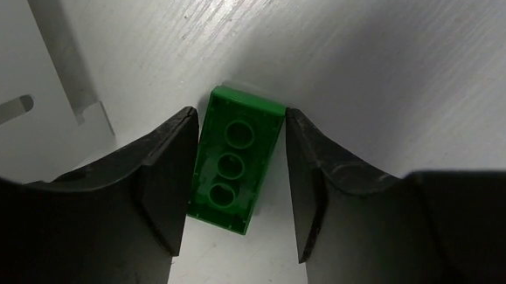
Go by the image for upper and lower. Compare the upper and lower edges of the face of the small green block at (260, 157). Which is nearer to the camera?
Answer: upper
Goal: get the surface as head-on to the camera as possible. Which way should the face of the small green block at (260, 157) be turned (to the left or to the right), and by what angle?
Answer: turn it 6° right
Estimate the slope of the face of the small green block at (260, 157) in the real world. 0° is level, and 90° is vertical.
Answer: 4°
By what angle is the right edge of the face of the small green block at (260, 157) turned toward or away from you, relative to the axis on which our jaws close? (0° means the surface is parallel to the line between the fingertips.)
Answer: 5° toward
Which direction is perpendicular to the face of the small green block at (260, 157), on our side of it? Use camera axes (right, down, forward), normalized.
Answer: [-0.10, 0.48, -0.87]
